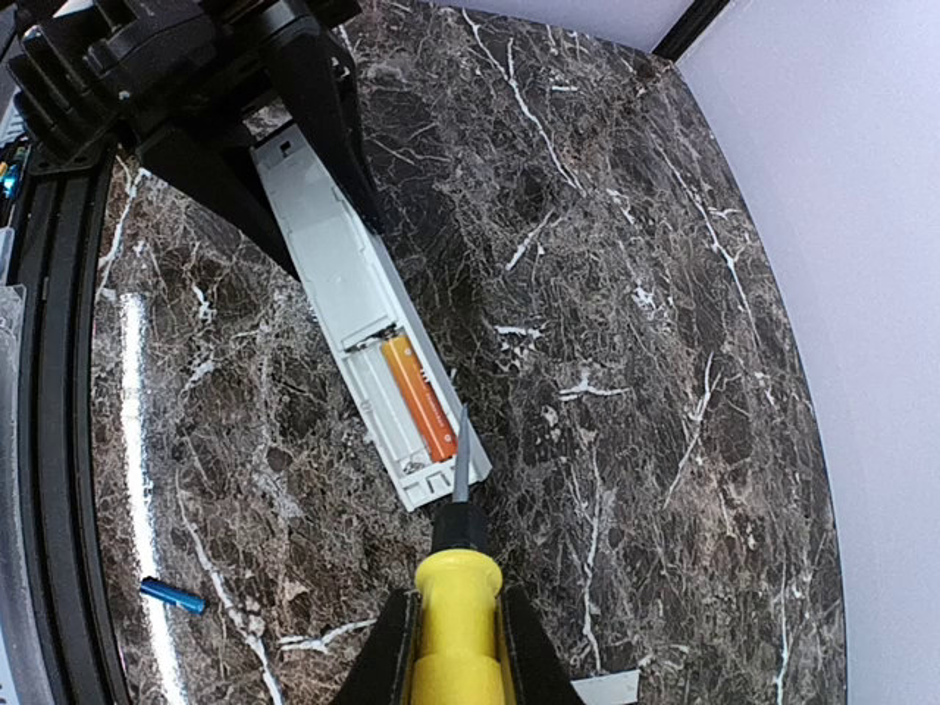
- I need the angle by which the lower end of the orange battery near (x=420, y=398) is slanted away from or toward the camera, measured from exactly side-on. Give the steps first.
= Ends: lower (x=449, y=457); upper (x=391, y=339)
Axis, upper to lower (right, down, forward): (0.45, 0.89, -0.08)
Result: 3° toward.
